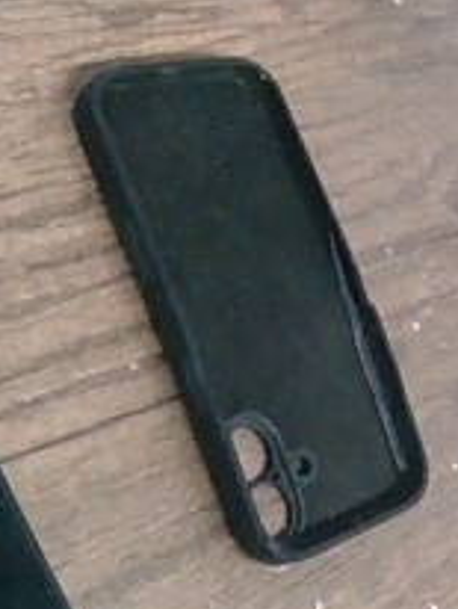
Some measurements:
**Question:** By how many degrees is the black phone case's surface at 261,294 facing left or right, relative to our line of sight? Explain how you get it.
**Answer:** Normal (right, down, forward): x=0.59, y=-0.30, z=-0.75
Result: Right by 40°.

